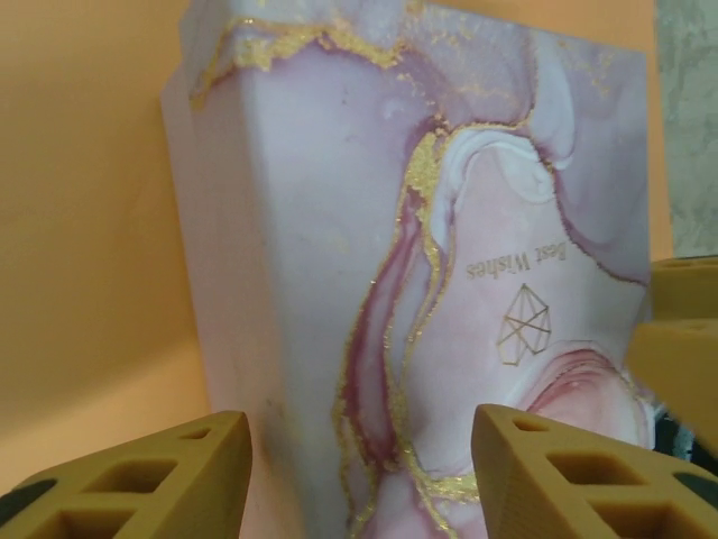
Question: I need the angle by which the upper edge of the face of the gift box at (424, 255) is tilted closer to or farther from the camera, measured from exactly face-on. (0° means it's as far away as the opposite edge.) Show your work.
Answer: Normal (right, down, forward): [0.57, 0.06, -0.82]
Result: Closer by 2°.

